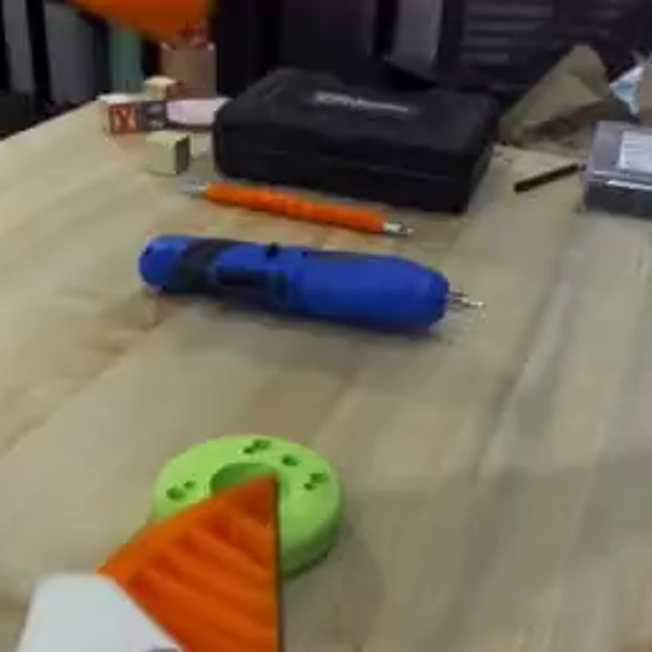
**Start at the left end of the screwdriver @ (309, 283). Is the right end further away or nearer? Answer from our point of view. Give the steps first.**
Ends: right (478, 310); left (140, 257)
Axis, left to right (right, down, forward): [0.97, 0.16, -0.20]
Result: nearer

